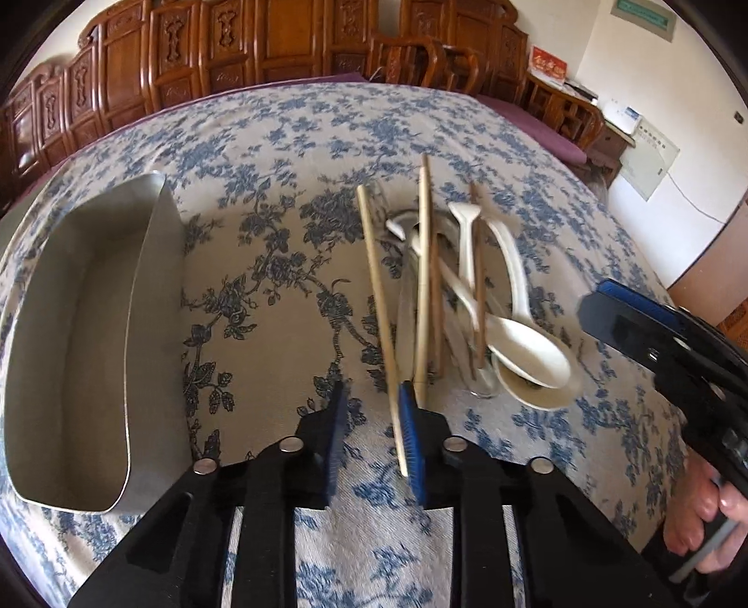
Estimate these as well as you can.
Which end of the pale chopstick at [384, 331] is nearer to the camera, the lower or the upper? The lower end.
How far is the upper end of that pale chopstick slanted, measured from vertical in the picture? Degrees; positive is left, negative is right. 9
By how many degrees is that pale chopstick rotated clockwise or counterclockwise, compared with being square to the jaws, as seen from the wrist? 9 deg counterclockwise.
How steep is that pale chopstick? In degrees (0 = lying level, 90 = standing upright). 1 deg.
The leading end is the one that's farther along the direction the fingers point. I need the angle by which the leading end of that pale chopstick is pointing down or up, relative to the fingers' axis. 46 deg up.
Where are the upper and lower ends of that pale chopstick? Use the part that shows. [361, 185] and [405, 476]
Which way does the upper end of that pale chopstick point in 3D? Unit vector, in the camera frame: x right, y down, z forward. (-0.12, -0.85, 0.52)
